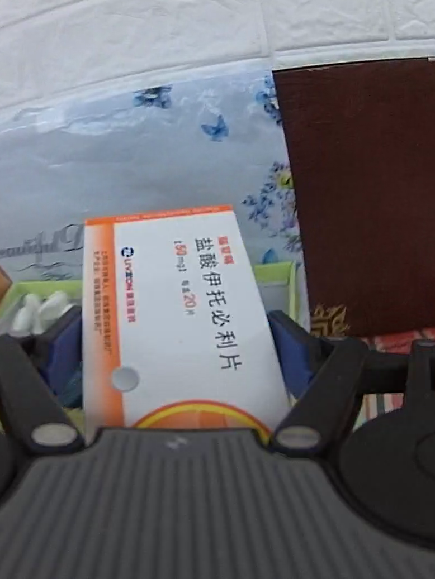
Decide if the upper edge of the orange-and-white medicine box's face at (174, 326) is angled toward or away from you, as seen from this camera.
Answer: Away
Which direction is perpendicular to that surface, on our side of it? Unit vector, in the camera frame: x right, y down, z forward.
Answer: x=0.02, y=-0.57, z=-0.82
